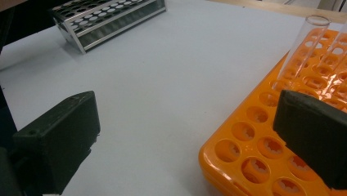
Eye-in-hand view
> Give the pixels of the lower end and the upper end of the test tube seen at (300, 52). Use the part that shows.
(284, 83) and (320, 15)
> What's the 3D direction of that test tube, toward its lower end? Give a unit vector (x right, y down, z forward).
(0.22, 0.52, 0.83)
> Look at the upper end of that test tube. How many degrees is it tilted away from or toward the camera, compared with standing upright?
Toward by 11°
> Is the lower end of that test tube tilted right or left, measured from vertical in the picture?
Left
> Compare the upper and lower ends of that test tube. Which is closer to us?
Upper
